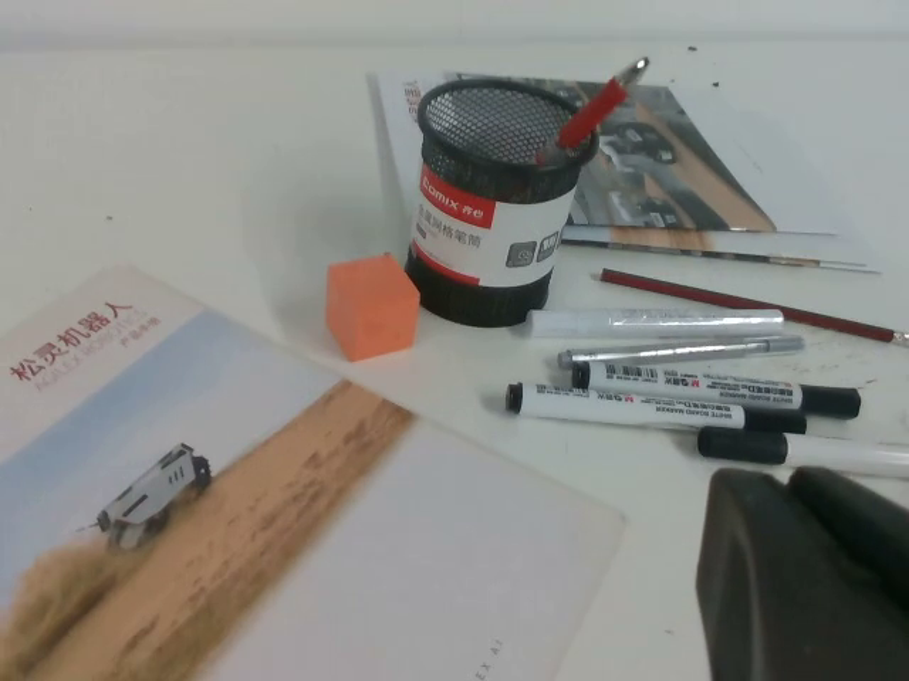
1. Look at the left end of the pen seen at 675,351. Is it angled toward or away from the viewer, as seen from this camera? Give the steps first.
Ends: left 557,359; right 803,343
Axis, right to left (right, down, forward): x=-0.95, y=0.05, z=-0.32
Result: Toward the viewer.
